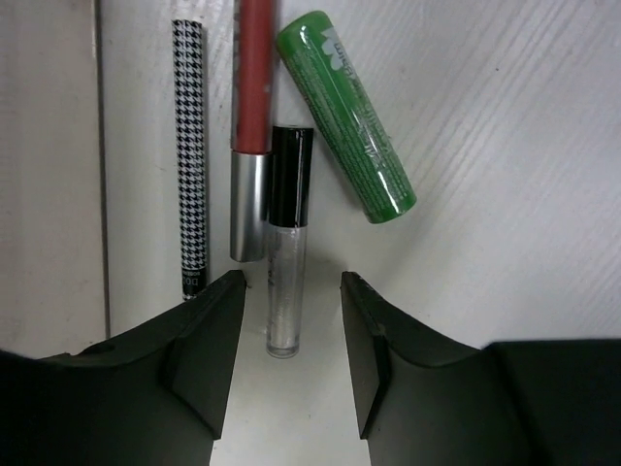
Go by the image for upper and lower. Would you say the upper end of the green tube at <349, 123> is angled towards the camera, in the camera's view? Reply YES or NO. YES
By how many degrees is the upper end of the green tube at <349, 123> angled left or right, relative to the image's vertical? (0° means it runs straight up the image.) Left by 27°.
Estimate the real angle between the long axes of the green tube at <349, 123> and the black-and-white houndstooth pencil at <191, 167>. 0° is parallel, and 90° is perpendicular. 34°.
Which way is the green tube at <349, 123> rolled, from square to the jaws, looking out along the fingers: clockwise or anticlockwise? Anticlockwise.
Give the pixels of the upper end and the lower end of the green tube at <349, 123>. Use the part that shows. <295, 20> and <397, 216>
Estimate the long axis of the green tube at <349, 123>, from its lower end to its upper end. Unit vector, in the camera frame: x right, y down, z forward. [-0.50, -0.81, -0.32]
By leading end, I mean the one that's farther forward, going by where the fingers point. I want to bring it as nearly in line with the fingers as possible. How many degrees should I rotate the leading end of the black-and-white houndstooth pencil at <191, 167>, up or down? Turn it down by 57°.
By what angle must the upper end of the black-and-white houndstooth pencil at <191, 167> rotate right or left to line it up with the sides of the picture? Turn it right by 2°.
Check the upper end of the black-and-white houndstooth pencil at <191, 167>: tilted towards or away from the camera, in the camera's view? Towards.
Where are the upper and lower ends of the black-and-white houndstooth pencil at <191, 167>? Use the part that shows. <186, 20> and <196, 298>
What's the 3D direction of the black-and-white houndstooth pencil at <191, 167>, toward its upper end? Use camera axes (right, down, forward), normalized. [0.06, -0.95, -0.30]
